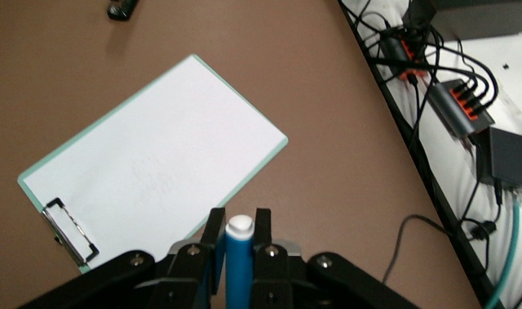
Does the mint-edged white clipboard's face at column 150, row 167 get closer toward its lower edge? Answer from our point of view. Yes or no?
Yes
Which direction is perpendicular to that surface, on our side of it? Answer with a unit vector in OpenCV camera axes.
[0.07, -0.36, -0.93]
